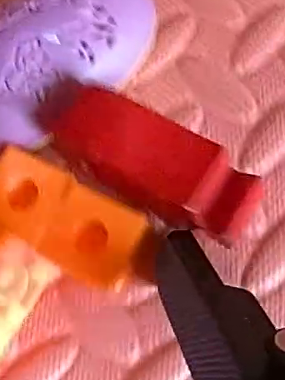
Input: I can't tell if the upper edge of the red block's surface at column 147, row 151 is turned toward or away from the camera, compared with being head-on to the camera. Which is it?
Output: Away
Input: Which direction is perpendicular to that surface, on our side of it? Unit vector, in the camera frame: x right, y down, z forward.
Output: (-0.08, -0.23, -0.97)
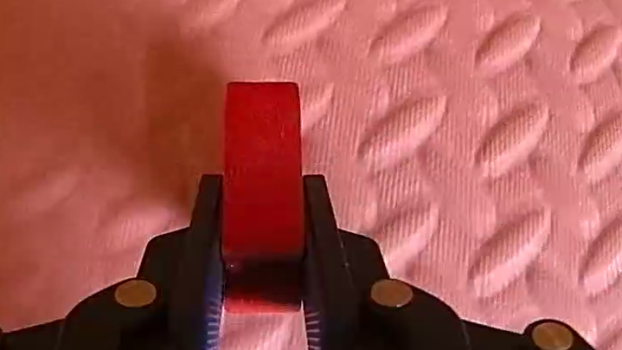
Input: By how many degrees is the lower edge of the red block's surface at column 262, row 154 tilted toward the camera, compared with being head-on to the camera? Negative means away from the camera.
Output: 24
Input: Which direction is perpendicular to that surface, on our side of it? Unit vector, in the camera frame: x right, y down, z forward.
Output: (0.09, -0.37, -0.92)
